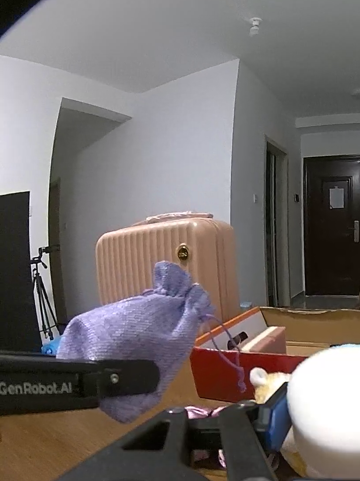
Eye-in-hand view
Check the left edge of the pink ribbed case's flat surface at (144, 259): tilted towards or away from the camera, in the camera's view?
away from the camera
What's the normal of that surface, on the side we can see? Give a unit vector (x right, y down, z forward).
[-0.57, 0.01, -0.82]
